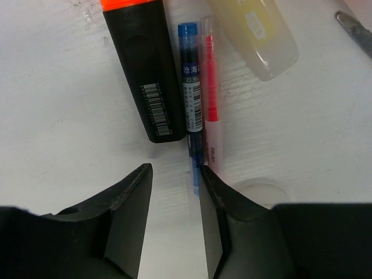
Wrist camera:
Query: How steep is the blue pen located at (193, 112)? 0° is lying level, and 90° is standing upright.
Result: 0 degrees
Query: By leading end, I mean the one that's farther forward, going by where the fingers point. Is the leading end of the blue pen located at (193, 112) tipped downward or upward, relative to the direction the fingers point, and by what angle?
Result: 73 degrees up
